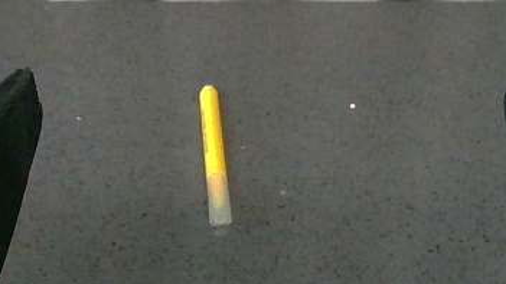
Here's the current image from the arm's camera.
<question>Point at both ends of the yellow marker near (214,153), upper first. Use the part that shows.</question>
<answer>(207,85) and (221,225)</answer>
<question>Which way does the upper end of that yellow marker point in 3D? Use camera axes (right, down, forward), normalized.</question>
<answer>x=-0.13, y=-0.74, z=0.65</answer>
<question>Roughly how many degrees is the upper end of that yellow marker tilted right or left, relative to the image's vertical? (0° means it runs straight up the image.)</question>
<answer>6 degrees left.</answer>
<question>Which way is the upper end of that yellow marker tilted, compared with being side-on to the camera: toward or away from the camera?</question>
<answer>Away.</answer>
